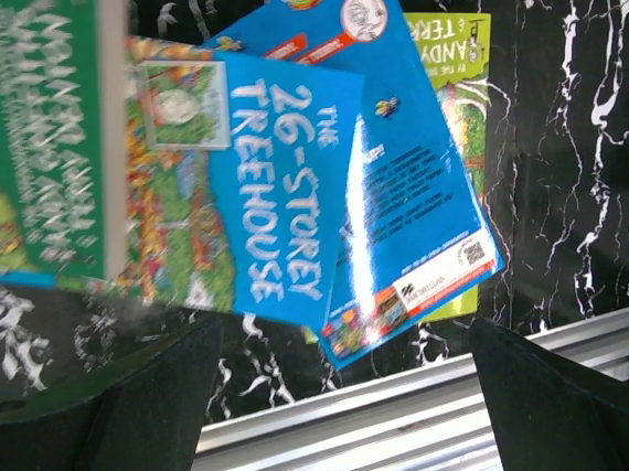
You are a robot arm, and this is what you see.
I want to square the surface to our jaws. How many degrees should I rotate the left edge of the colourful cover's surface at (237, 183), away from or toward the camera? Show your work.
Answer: Normal (right, down, forward): x=-0.11, y=0.26, z=-0.96
Line between the fingertips: x=1.00, y=0.01, z=-0.09
Result: turn it 1° toward the camera
